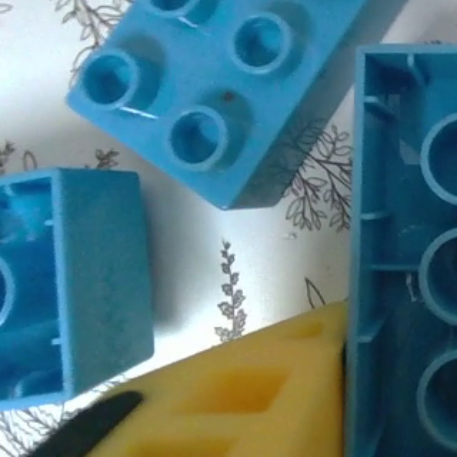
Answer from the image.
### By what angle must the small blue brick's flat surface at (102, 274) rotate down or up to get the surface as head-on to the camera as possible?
Turn it 8° down.

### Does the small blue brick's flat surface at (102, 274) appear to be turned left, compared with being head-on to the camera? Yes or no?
No.

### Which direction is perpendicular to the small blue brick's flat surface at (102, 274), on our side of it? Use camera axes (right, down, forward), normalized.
[0.91, -0.11, -0.39]

